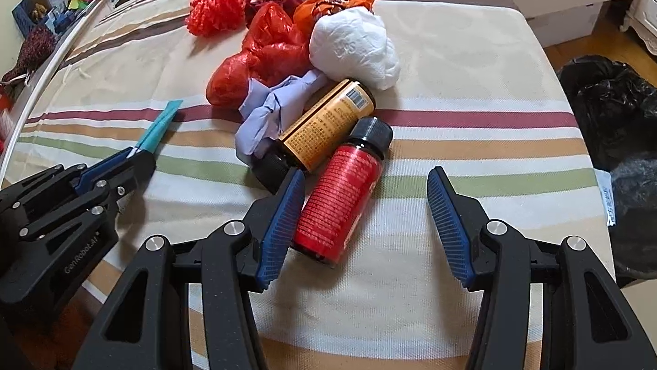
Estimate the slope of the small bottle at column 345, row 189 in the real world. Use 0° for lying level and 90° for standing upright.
0°

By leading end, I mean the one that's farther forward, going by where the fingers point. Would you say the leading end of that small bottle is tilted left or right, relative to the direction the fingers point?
right

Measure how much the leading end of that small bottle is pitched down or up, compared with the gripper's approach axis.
up by 38°

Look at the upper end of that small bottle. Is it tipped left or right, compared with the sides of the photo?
right

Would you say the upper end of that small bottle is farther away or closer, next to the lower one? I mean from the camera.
farther away

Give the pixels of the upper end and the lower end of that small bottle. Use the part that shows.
column 381, row 120 and column 309, row 256

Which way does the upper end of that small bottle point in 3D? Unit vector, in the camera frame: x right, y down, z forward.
(0.47, -0.84, 0.27)

